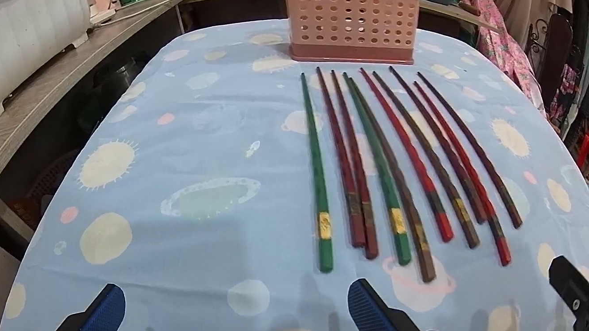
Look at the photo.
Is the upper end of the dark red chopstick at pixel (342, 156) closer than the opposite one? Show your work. Ends: upper (316, 67); lower (360, 247)
Axis, lower to upper (right, down, forward): [-0.04, -0.70, 0.71]
Result: no
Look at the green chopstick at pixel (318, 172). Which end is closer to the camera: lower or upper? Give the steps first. Ends: upper (301, 73); lower (326, 272)
Axis, lower to upper (right, down, forward): [-0.03, -0.70, 0.71]
Result: lower
